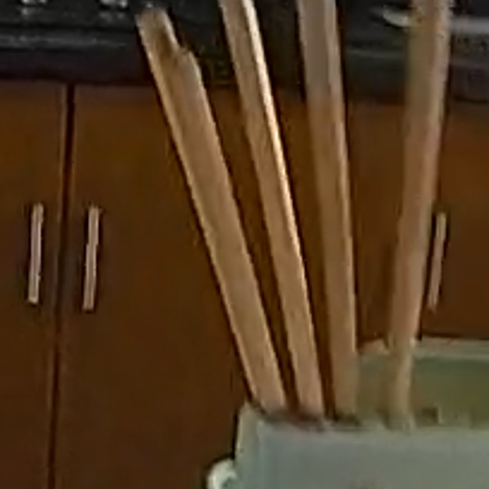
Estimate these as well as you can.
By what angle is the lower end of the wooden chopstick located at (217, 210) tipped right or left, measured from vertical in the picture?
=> 16 degrees right
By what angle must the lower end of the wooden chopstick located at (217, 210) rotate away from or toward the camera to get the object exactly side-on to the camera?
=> turn it 36 degrees toward the camera
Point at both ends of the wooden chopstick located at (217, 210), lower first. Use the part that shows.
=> (274, 417) and (156, 5)
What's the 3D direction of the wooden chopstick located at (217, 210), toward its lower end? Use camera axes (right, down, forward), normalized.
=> (0.21, 0.77, 0.60)
